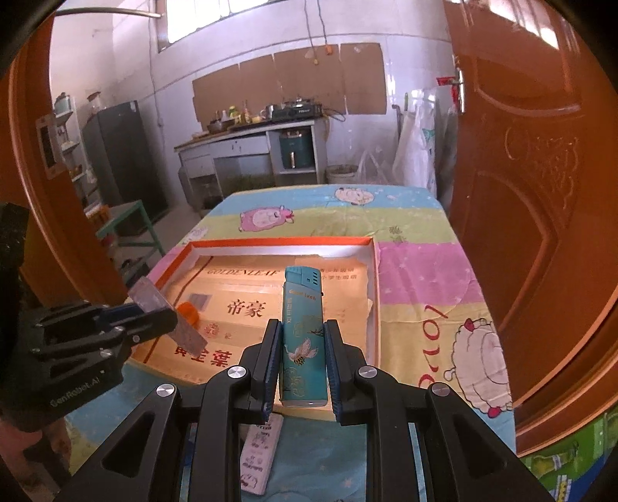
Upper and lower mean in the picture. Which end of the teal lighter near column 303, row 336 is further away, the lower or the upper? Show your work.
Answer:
Ends: upper column 302, row 266; lower column 304, row 406
Axis, lower to upper (right, down, forward): [-0.03, -0.74, 0.67]
Result: The upper end
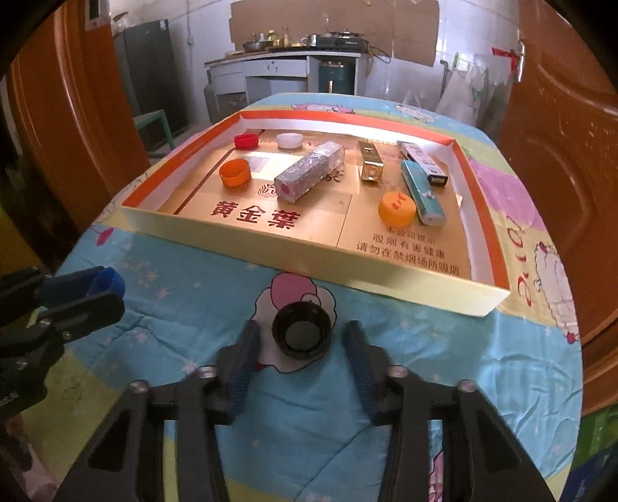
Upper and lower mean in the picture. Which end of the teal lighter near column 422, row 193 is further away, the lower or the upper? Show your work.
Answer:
Ends: upper column 406, row 159; lower column 436, row 227
Axis, lower to upper (right, down, forward): [0.06, -0.79, 0.60]
Result: The upper end
